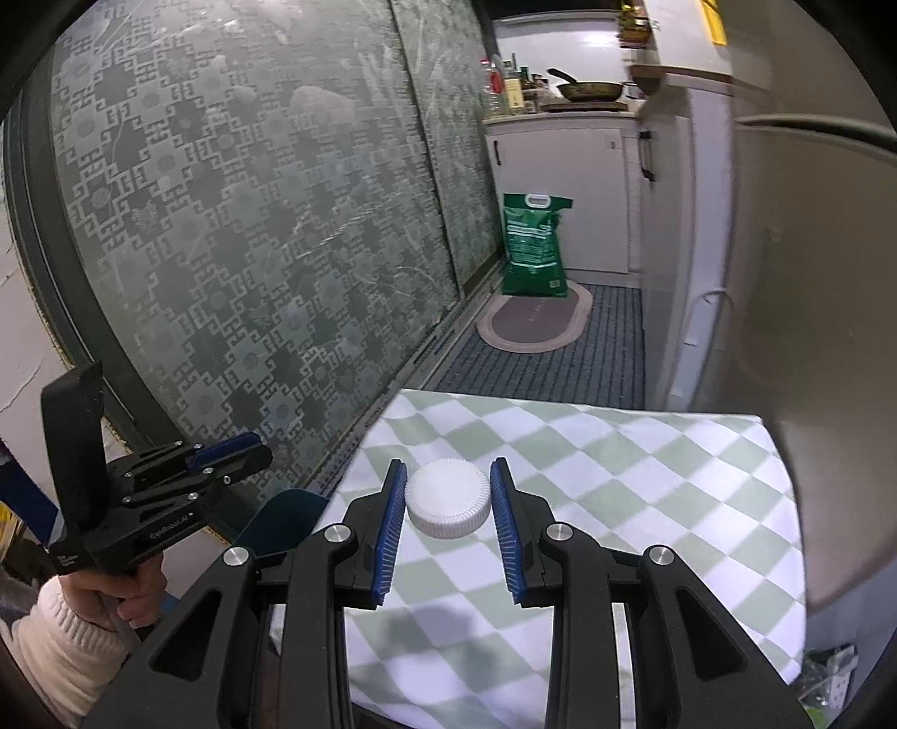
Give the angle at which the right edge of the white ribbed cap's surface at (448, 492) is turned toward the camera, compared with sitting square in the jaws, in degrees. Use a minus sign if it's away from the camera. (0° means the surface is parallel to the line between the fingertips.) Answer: 2
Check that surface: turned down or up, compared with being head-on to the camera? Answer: up
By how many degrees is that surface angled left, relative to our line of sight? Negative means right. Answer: 3
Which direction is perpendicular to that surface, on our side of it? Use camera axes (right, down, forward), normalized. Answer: [-0.04, -0.82, -0.57]
